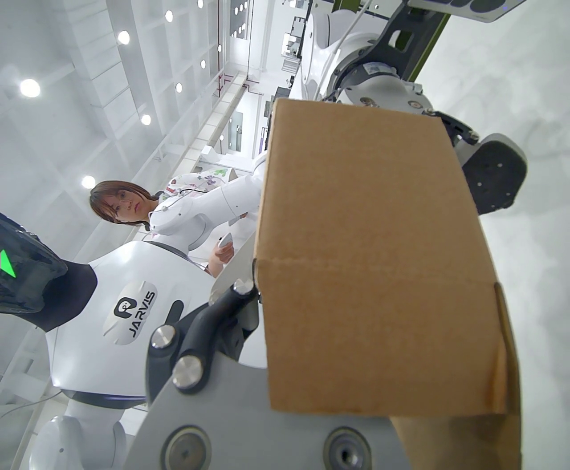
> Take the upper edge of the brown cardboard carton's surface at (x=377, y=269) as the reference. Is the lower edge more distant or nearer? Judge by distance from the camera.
nearer
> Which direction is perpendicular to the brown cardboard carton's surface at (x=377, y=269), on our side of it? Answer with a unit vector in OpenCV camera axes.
x=0.04, y=-0.38, z=-0.92
